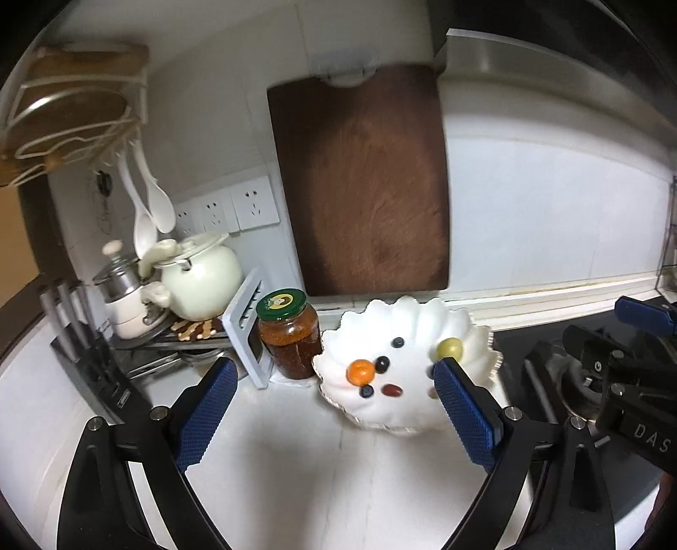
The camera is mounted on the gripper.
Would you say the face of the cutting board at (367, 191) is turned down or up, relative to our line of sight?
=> Down.
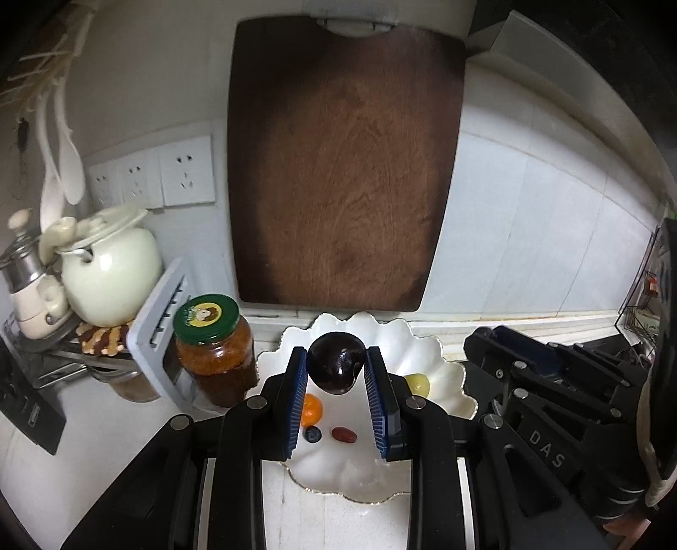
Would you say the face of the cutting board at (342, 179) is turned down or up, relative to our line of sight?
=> Down.
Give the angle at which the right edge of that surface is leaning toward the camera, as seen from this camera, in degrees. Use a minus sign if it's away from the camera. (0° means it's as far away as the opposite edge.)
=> -2
